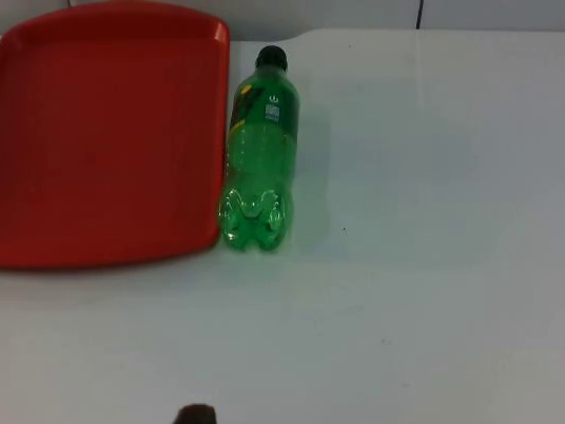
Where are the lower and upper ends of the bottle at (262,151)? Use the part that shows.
(252,250) and (272,45)

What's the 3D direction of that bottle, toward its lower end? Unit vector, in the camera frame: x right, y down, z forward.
(-0.05, 0.78, -0.63)

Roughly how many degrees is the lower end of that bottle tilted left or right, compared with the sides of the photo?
left by 6°

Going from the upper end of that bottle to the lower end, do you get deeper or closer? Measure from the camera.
closer

